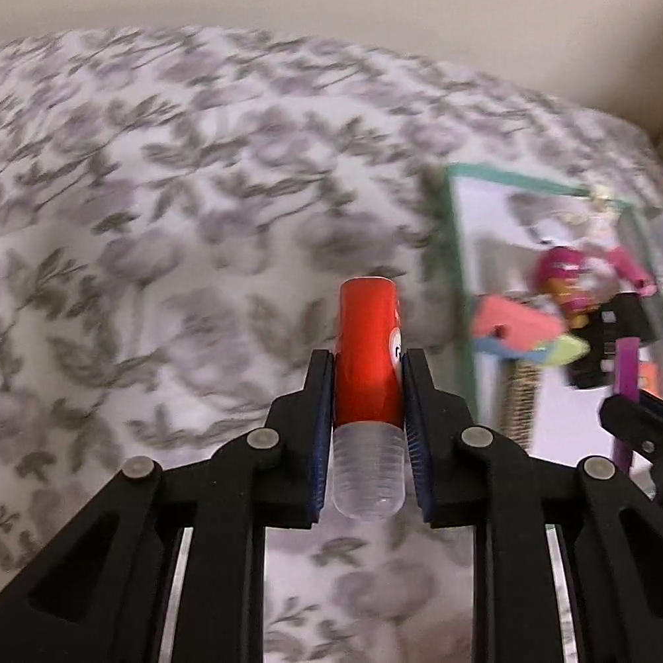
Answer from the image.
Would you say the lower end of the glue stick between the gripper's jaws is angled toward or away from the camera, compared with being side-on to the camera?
Toward
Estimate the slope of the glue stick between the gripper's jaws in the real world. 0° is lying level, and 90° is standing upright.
0°
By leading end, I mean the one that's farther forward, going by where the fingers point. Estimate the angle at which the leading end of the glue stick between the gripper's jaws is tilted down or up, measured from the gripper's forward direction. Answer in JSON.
{"direction": "up", "degrees": 46}
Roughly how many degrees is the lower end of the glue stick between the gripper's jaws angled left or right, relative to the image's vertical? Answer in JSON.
{"direction": "right", "degrees": 1}
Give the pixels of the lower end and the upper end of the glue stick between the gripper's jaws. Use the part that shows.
(371, 520) and (365, 277)
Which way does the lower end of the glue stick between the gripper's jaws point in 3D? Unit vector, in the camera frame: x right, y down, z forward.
(-0.01, 0.95, -0.32)
